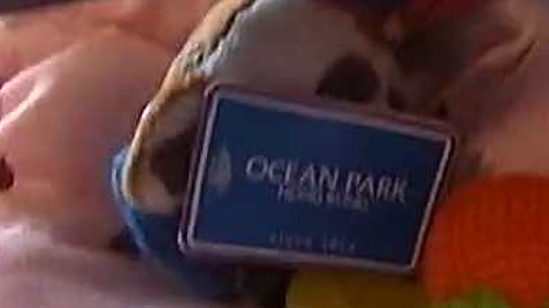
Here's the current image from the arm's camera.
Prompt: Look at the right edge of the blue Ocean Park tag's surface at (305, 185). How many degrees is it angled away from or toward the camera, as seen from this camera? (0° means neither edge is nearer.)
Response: 5° away

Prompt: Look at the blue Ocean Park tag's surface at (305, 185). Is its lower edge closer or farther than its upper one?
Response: farther

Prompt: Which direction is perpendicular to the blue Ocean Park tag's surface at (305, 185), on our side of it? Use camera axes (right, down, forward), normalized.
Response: (0.05, 0.13, -0.99)

